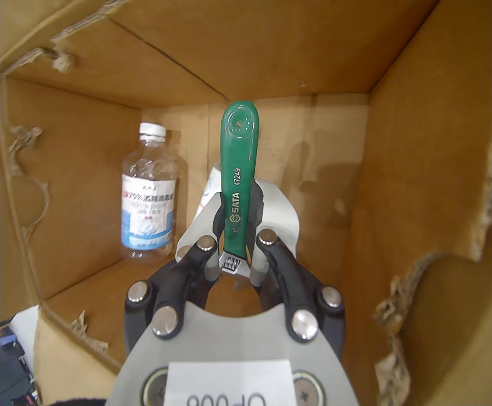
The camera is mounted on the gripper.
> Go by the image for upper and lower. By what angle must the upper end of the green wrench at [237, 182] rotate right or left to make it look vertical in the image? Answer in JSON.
{"turn": "left", "degrees": 3}
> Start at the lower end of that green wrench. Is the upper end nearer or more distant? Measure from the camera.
nearer
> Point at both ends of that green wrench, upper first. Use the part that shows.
[241, 100] and [233, 259]
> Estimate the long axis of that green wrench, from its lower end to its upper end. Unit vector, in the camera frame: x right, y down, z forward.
[0.06, -0.88, -0.47]
